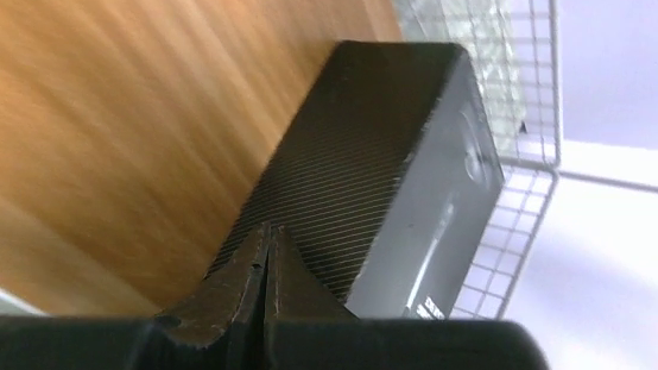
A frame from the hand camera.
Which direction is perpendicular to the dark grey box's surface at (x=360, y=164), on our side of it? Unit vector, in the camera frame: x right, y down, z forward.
x=-0.32, y=-0.47, z=-0.82

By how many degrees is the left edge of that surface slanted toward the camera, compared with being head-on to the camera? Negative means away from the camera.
-18

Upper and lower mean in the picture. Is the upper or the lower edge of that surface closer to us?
the lower edge

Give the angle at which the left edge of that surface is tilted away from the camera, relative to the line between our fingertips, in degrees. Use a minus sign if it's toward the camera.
23

